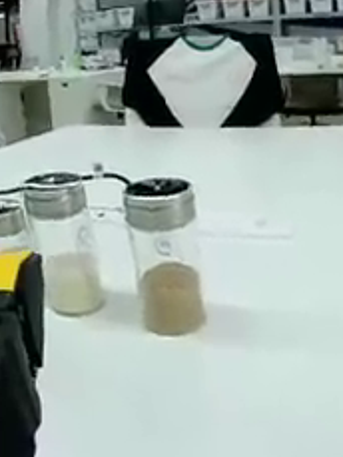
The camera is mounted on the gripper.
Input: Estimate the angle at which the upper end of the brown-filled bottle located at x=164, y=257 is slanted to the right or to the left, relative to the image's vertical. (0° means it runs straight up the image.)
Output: To the left by 10°.
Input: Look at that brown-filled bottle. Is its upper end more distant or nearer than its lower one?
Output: Nearer.
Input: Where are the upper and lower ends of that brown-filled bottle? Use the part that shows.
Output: x=152, y=177 and x=180, y=335
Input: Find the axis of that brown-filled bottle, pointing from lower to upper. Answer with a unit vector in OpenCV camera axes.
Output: (-0.12, -0.89, -0.44)
